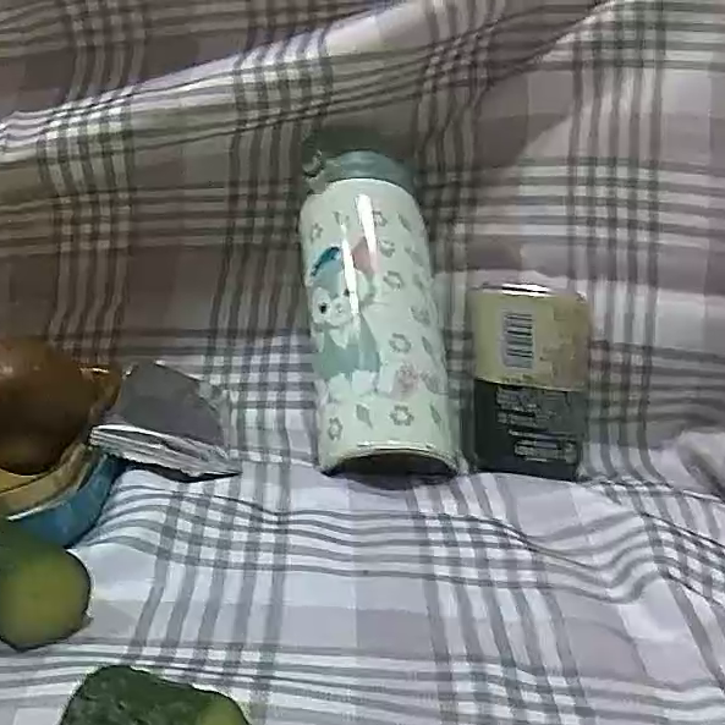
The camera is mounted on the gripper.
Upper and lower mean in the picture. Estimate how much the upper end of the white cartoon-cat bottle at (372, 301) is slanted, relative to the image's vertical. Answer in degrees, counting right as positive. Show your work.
Ends: upper (348, 128); lower (388, 477)
Result: -7
